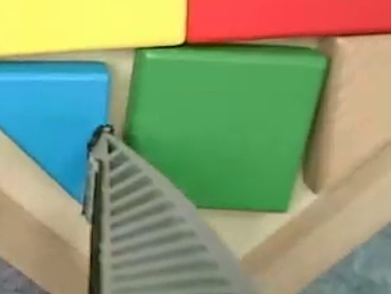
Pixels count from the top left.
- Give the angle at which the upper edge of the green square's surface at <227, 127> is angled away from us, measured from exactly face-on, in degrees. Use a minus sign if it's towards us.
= -26
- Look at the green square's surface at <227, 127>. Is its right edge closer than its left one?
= No.
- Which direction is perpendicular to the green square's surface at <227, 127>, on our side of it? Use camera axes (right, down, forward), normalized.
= x=0.24, y=0.45, z=-0.86
